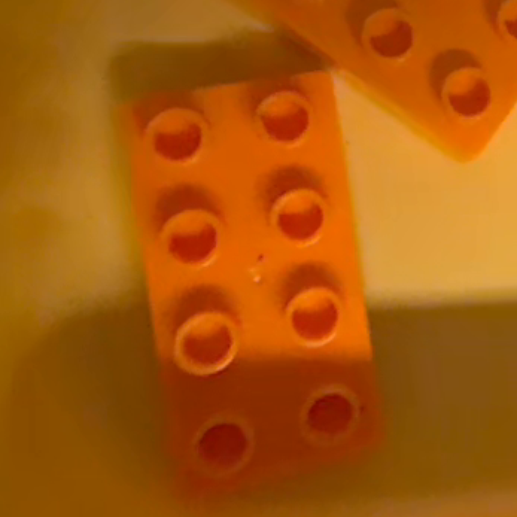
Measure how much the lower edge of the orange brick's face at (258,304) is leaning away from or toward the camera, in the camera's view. 4 degrees away
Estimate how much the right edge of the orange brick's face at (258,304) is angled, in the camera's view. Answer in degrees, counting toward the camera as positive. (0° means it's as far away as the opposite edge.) 5
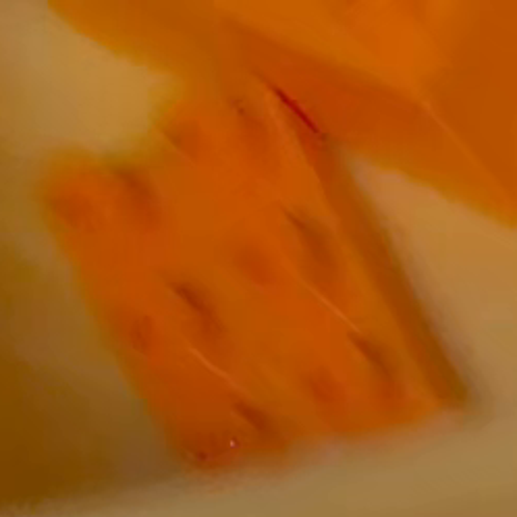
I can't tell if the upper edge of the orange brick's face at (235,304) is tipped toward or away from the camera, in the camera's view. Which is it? Away
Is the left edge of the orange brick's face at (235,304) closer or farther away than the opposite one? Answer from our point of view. Farther away
